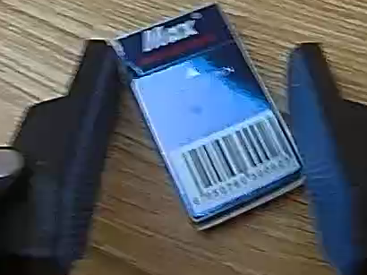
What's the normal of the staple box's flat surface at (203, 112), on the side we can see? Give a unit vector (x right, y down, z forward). x=-0.01, y=-0.29, z=-0.96
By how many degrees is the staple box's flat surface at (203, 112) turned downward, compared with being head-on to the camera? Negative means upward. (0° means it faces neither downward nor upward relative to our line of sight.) -19
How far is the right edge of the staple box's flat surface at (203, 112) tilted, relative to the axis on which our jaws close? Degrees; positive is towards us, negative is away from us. -1
